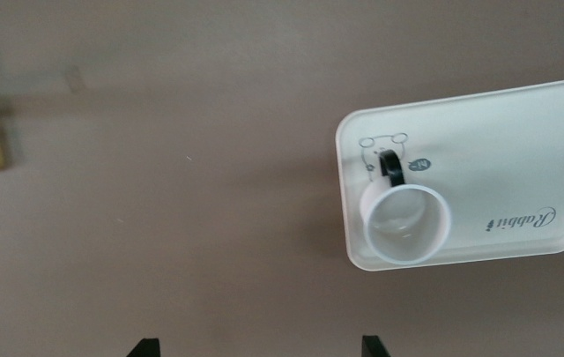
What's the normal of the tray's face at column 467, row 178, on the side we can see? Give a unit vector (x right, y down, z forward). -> x=-0.09, y=0.22, z=-0.97
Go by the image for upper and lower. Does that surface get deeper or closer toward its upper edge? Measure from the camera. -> closer
